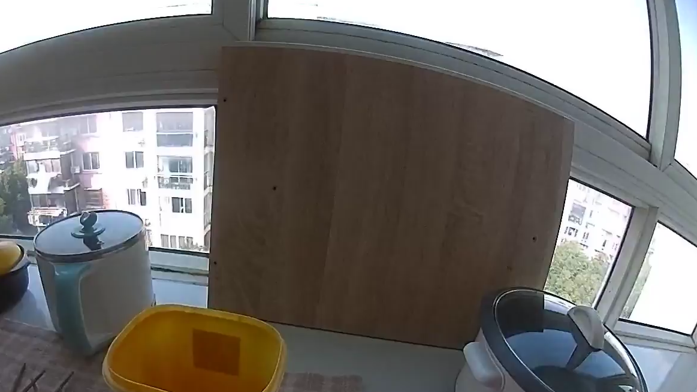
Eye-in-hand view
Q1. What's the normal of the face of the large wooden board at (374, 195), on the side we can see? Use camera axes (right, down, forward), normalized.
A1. (0.07, 0.12, -0.99)

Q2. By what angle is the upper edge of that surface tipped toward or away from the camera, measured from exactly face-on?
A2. 7° toward the camera.

